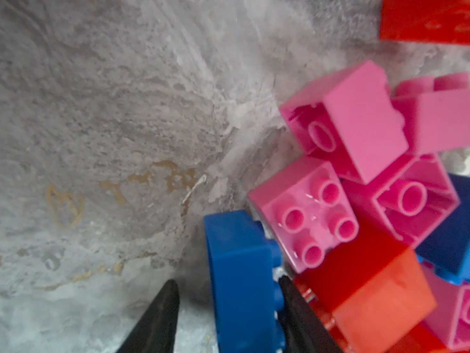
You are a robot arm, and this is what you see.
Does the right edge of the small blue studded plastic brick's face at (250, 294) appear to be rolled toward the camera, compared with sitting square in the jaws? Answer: No
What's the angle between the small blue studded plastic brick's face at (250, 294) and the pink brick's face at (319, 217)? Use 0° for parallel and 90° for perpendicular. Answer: 3 degrees
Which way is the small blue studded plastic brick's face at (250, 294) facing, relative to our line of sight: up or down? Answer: Down
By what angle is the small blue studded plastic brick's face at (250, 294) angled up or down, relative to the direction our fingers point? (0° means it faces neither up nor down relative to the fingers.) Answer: 18 degrees up
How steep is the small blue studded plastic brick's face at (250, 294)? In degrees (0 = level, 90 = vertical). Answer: 2 degrees
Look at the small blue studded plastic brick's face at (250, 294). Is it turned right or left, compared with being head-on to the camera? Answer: Right
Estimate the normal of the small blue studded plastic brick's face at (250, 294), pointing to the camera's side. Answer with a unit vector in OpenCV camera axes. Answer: (0.25, 0.19, -0.95)
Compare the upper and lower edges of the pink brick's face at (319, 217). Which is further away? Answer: Lower
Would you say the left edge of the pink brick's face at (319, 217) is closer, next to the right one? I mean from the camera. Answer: Yes
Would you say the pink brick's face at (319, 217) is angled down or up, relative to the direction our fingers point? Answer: Up
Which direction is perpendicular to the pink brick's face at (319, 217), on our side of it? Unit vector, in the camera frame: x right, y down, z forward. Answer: (0.20, 0.22, -0.96)
